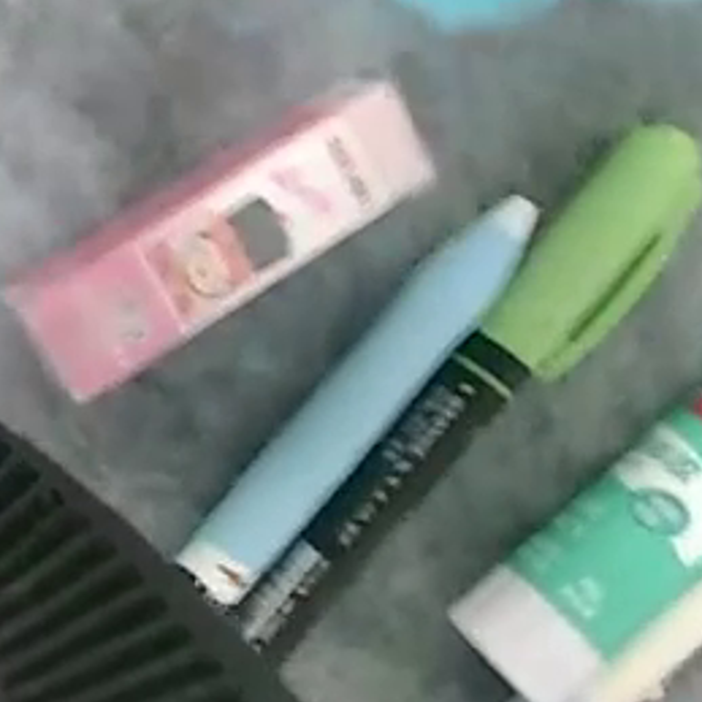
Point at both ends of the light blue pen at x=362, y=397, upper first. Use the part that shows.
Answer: x=526, y=198 and x=205, y=589
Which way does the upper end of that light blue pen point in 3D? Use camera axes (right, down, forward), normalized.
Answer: x=0.61, y=-0.78, z=0.09
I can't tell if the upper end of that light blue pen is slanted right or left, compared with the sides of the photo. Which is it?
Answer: right
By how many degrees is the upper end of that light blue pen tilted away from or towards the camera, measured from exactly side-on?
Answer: away by 4°
